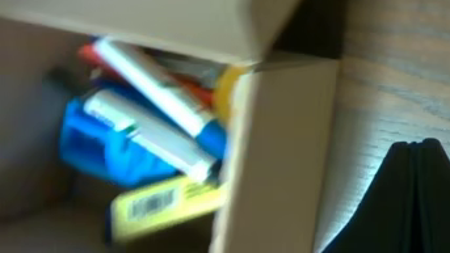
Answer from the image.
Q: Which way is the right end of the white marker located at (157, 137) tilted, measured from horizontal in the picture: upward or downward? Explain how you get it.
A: Ends: right (218, 177); left (91, 94)
Result: Downward.
